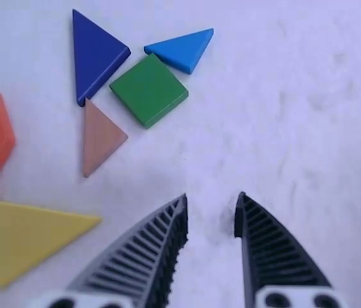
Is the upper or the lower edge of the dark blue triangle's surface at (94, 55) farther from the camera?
The upper edge.
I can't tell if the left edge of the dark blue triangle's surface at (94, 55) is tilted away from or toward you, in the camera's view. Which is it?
Away from me.
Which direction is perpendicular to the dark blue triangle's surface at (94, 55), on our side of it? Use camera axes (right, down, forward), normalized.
x=-0.08, y=-0.23, z=-0.97
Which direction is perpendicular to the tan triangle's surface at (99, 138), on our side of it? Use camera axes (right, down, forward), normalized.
x=-0.08, y=-0.22, z=-0.97
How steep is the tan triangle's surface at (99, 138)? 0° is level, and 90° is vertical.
0°.
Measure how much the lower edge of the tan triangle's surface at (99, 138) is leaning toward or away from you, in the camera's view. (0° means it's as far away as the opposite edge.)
Toward me by 16°.
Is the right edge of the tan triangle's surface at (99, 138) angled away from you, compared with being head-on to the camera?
No.
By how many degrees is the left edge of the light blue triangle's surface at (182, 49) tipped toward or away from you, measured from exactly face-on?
Away from me by 5°.
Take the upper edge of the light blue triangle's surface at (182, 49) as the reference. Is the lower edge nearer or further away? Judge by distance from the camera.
Nearer.
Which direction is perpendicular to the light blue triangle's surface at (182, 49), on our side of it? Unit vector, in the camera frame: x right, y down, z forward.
x=-0.09, y=-0.26, z=-0.96
